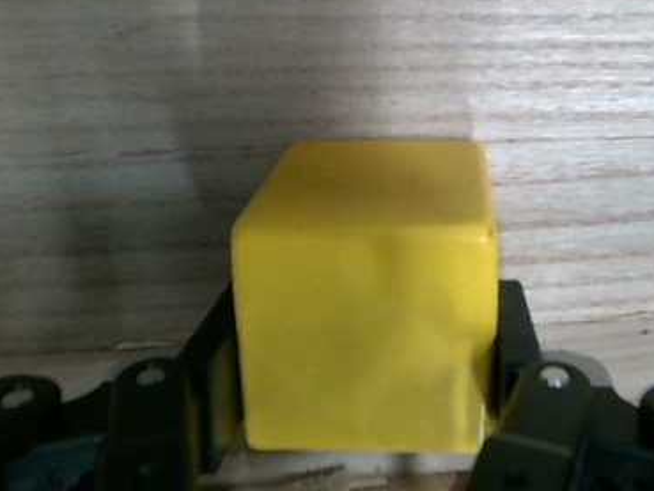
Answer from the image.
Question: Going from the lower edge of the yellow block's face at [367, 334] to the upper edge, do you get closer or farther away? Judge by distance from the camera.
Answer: Closer

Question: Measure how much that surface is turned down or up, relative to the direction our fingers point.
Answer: 5 deg down

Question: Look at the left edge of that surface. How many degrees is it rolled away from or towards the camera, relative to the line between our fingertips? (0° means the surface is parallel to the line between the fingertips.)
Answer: 2 deg away from the camera

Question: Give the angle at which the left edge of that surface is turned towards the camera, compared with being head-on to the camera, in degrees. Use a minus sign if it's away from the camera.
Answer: -7

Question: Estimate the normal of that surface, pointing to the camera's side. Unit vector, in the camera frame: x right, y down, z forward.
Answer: x=-0.16, y=0.44, z=-0.88

